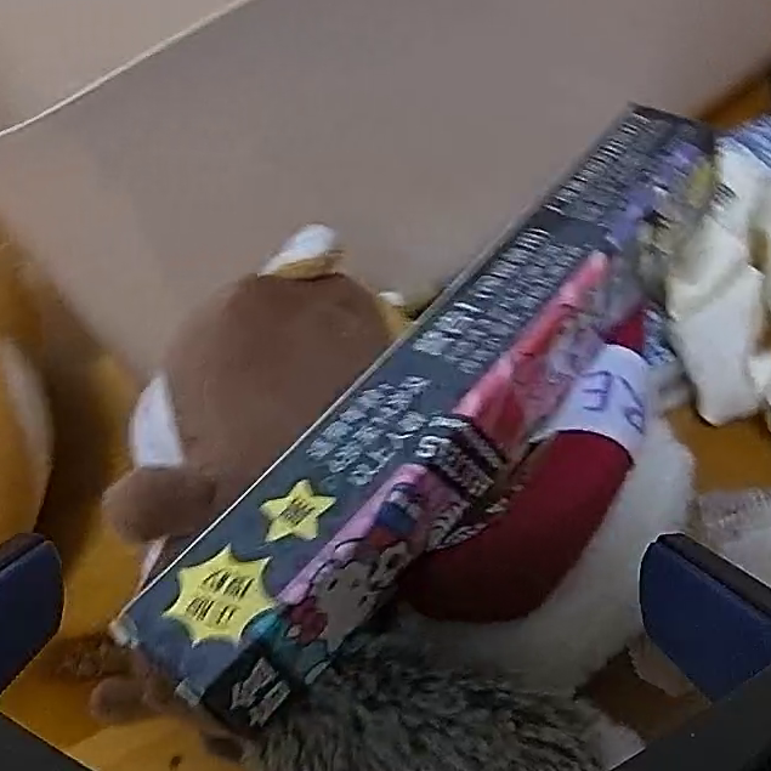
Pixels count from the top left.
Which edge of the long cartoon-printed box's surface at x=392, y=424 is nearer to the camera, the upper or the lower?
the lower edge
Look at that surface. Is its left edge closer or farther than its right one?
farther
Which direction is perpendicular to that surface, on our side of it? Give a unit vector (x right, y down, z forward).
x=-0.23, y=-0.65, z=-0.73
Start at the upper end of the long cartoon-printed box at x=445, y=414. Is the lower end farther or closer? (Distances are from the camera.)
closer
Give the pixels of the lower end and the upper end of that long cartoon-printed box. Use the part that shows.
x=175, y=695 and x=702, y=122
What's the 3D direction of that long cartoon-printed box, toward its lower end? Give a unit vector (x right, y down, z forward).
x=-0.65, y=0.66, z=-0.37
